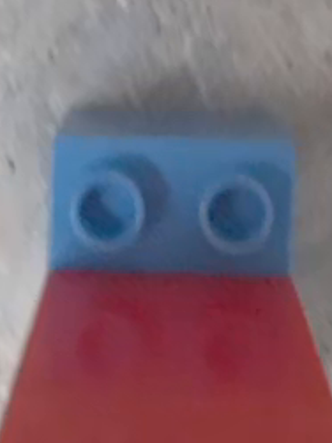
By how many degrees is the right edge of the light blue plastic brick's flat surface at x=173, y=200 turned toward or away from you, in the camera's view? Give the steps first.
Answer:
Normal (right, down, forward): x=0.01, y=0.17, z=-0.99
Result: 1 degree away
